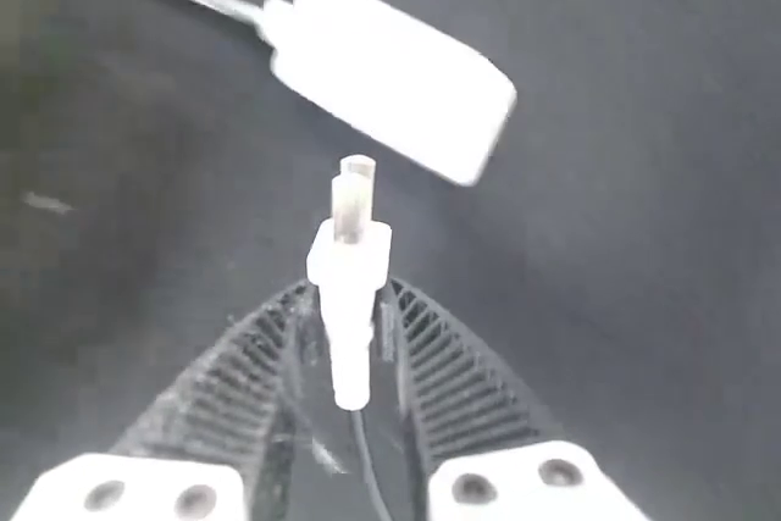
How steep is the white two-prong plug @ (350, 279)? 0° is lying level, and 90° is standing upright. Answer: 15°
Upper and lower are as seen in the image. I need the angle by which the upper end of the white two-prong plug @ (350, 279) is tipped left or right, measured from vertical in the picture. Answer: right by 1°
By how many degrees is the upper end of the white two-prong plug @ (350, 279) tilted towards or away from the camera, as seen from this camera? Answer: away by 4°
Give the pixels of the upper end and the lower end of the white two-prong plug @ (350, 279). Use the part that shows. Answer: (352, 155) and (347, 410)
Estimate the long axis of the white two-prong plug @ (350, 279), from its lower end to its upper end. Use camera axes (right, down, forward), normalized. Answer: [0.01, -1.00, 0.10]
